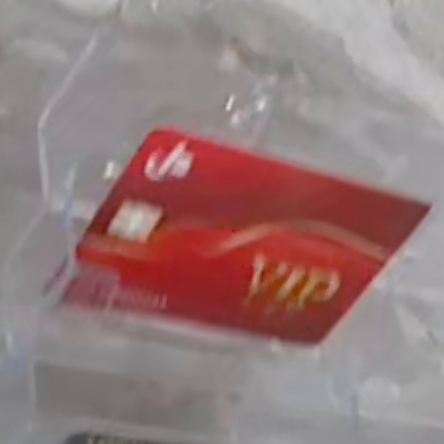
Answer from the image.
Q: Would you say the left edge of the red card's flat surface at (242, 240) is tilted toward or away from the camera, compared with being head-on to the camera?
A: toward
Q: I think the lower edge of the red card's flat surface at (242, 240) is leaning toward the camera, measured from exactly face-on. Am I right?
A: no
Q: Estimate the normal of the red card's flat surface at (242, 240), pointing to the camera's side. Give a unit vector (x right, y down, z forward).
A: (0.30, 0.70, -0.65)
